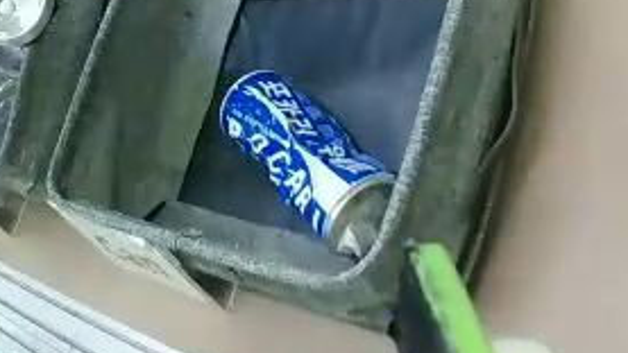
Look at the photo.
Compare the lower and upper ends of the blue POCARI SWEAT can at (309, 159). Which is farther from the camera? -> Upper.
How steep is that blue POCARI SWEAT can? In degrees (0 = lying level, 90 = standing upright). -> 4 degrees.
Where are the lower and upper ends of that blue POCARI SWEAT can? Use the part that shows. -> (380, 238) and (237, 80)
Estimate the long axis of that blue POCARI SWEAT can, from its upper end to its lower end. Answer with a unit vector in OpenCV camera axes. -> [0.54, 0.61, -0.58]
